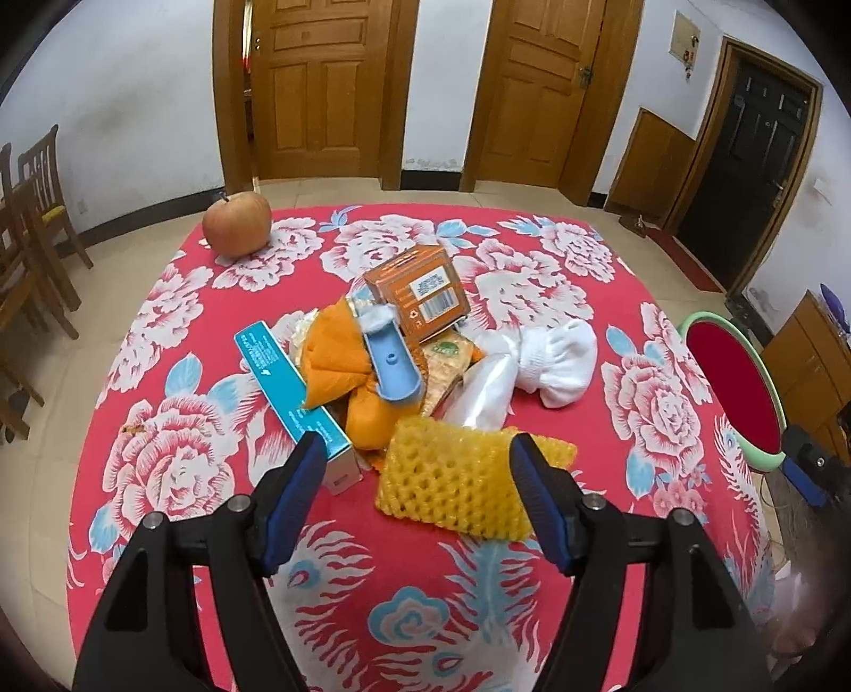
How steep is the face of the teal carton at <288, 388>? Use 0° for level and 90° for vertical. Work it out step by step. Normal (right, down, forward): (0.15, -0.64, -0.76)
Up: (0.11, -0.65, -0.75)
Result: 2°
